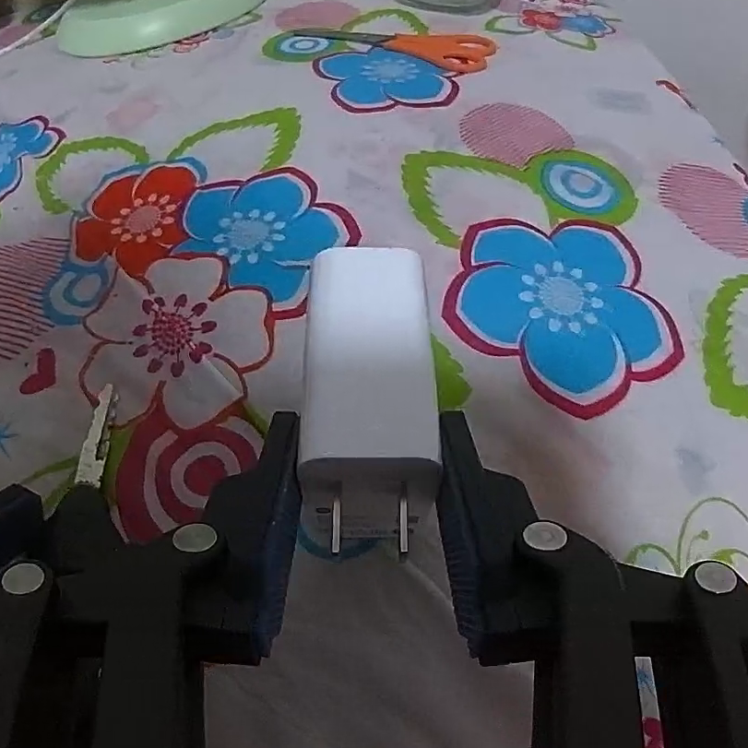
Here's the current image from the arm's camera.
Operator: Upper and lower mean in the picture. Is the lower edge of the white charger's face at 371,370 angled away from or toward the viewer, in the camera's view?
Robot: Toward
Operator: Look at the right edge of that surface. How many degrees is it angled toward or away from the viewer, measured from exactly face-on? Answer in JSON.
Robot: {"direction": "toward", "degrees": 2}
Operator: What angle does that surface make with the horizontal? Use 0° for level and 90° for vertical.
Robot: 1°
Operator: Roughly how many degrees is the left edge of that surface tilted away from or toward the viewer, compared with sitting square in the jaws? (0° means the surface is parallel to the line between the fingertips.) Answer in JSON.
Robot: {"direction": "away", "degrees": 2}
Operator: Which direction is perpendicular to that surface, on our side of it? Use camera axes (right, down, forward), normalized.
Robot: x=-0.03, y=-0.55, z=-0.84
